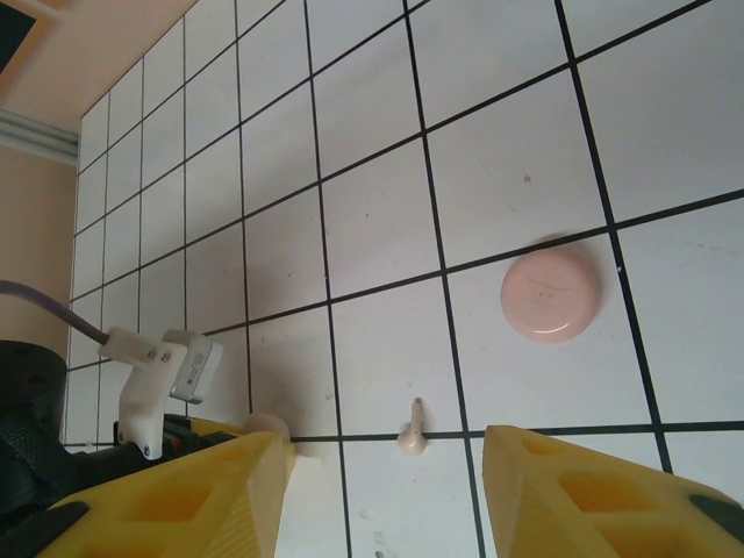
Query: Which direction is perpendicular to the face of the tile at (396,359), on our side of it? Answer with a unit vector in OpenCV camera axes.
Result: x=-0.61, y=-0.13, z=-0.78
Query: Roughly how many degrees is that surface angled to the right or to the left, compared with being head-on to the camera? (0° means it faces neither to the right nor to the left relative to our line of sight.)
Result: left by 34 degrees
